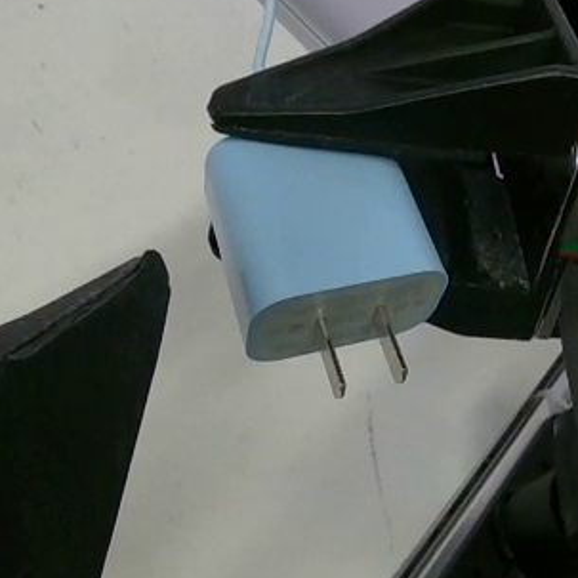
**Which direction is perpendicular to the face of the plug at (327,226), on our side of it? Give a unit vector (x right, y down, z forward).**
x=0.11, y=-0.50, z=-0.86

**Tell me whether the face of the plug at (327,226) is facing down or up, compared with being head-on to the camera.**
Up

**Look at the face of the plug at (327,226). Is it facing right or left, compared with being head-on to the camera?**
Right

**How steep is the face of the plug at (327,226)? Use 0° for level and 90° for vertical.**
15 degrees

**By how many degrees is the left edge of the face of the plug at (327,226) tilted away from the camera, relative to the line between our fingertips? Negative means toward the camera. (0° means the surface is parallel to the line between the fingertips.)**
-13

